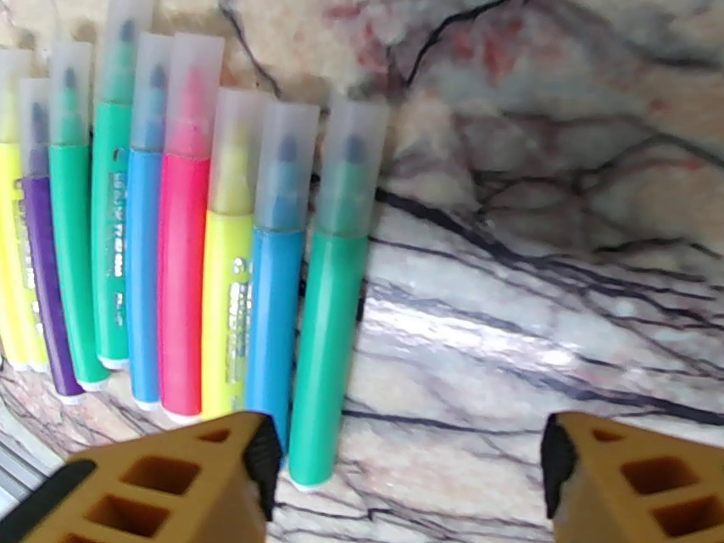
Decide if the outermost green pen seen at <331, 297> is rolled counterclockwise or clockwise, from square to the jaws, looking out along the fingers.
CW
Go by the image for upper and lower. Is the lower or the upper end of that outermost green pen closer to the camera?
upper
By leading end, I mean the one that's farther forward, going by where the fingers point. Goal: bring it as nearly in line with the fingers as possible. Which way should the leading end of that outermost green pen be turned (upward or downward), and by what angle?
turn it 67 deg down
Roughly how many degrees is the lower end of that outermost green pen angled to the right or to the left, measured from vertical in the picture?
7 deg left
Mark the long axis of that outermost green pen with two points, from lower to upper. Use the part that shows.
<310, 489> and <359, 99>
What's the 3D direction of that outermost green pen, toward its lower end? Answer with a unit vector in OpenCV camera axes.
x=-0.14, y=0.93, z=0.35
